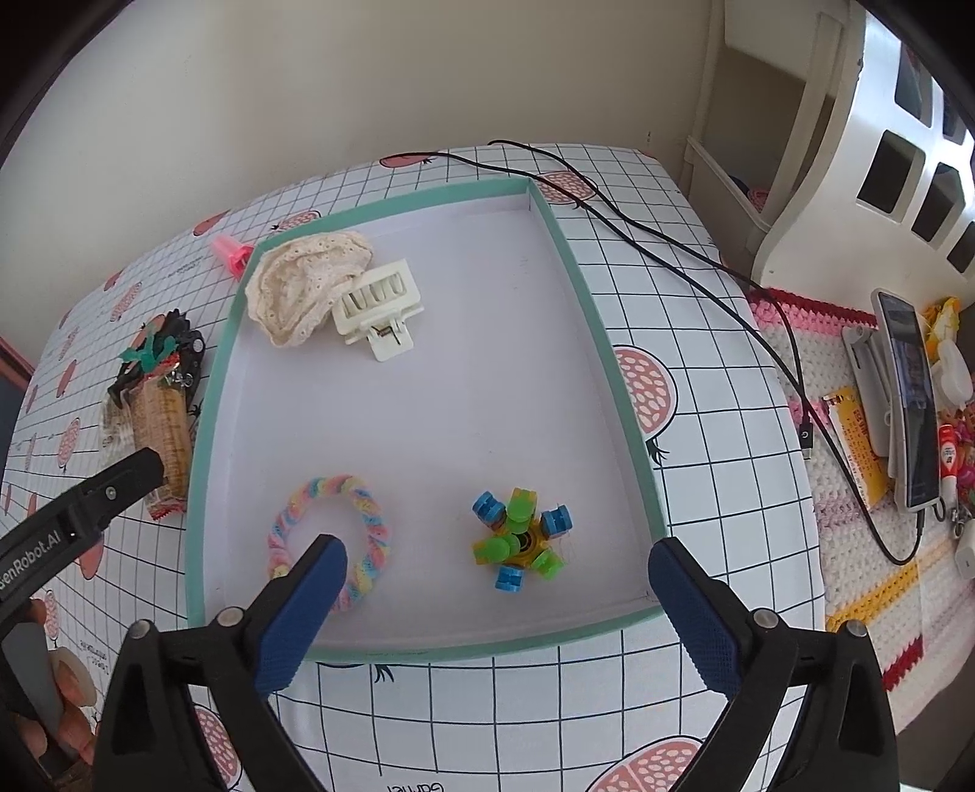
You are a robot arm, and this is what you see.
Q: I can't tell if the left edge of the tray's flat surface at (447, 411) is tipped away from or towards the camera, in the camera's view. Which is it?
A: away from the camera
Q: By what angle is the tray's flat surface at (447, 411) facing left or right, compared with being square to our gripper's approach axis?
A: left by 6°
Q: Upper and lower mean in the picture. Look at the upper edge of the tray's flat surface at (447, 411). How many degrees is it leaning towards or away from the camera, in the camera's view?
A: away from the camera by 27°
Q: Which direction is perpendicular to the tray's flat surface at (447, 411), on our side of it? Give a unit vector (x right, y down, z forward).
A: x=-0.09, y=-0.48, z=-0.87
